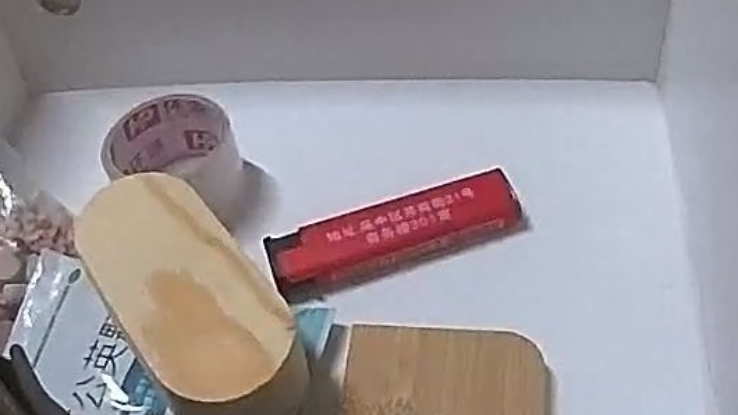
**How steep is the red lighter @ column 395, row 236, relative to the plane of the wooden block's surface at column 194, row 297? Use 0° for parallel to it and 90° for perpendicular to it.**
1°

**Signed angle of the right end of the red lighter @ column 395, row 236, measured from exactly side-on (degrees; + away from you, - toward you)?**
8

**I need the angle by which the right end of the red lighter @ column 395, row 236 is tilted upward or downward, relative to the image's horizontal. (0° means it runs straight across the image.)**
up by 17°

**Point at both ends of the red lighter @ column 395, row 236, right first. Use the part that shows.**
column 520, row 197 and column 271, row 275

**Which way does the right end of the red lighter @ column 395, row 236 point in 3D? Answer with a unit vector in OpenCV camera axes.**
x=0.95, y=-0.29, z=0.12

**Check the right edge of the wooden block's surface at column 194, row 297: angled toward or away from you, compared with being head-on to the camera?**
toward

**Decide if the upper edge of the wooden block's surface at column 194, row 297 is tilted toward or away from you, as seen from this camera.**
away

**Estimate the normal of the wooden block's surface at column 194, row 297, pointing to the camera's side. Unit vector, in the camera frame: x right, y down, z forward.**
x=-0.10, y=-0.65, z=-0.75

